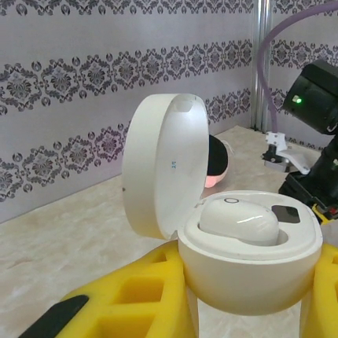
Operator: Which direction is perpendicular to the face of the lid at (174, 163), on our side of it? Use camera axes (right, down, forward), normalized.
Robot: x=0.94, y=0.05, z=-0.34
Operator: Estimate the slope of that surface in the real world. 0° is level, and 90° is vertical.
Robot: 88°
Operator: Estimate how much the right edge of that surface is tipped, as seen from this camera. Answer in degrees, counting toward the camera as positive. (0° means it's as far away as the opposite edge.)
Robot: -71
